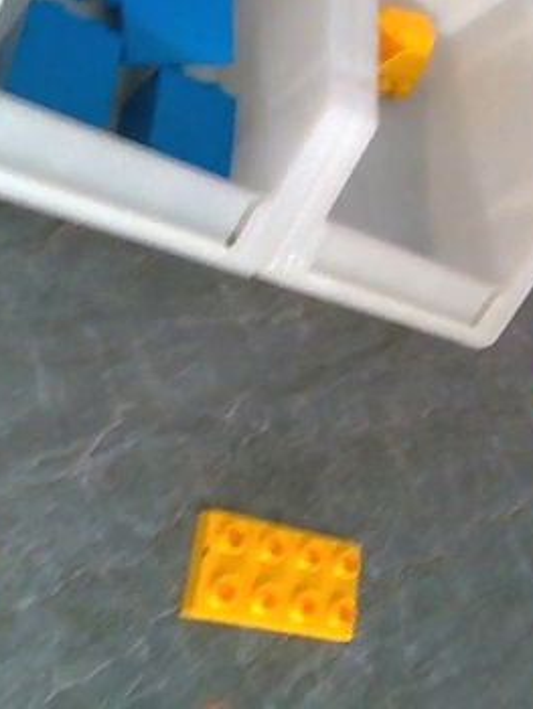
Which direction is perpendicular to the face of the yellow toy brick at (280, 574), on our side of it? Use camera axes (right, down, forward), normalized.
(0.50, -0.20, -0.84)
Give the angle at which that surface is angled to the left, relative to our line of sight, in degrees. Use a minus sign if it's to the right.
-31
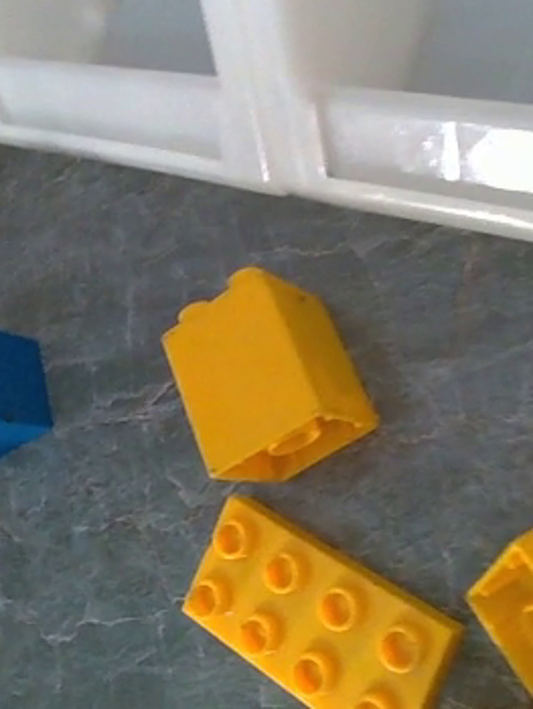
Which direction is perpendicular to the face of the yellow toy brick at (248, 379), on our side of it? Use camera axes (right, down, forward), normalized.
(-0.52, -0.17, -0.83)
